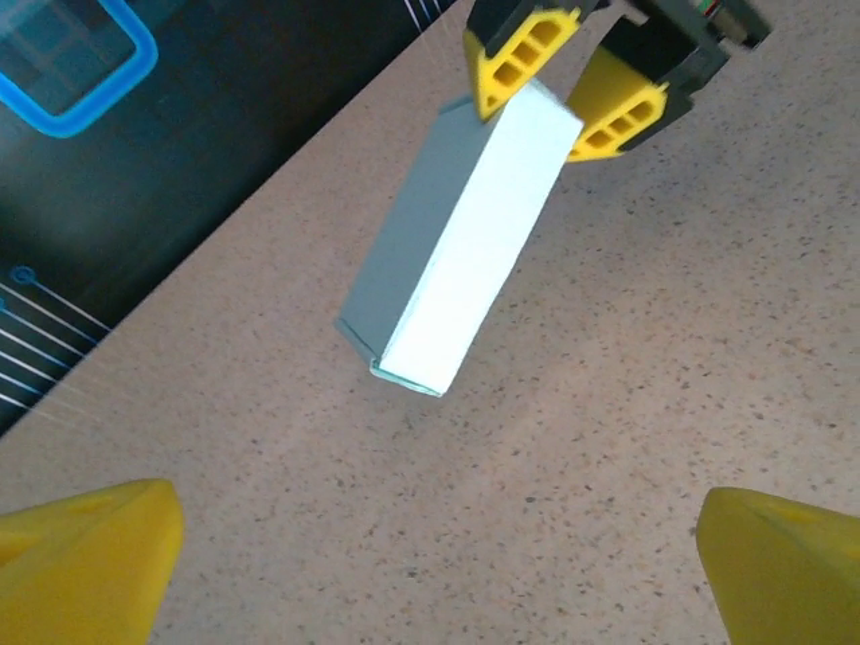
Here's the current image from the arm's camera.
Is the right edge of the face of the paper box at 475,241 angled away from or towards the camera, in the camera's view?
away

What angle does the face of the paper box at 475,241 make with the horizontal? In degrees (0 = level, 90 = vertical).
59°

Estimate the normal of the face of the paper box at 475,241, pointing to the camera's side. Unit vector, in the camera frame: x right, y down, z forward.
x=0.25, y=0.16, z=-0.95

